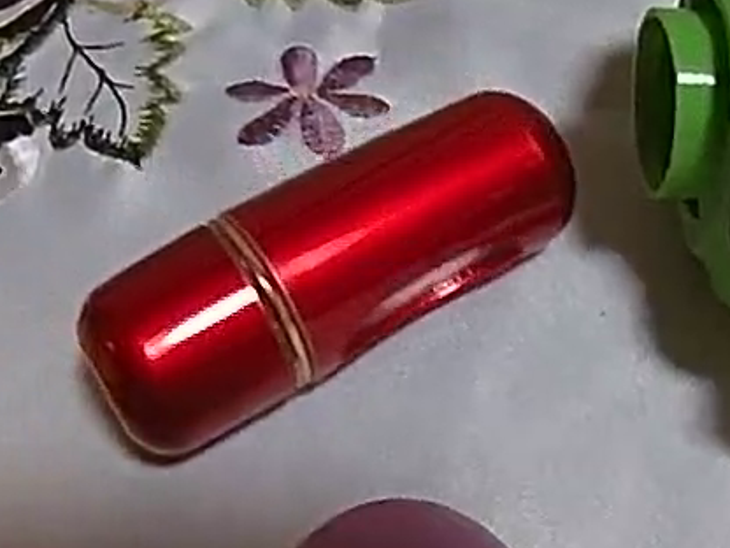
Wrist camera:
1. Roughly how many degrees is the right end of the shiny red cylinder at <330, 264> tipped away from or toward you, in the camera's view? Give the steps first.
Ends: right <560, 137>; left <105, 401>
Axis, left to right (right, down, forward): [0.82, -0.48, 0.30]
Result: Away by 17°.
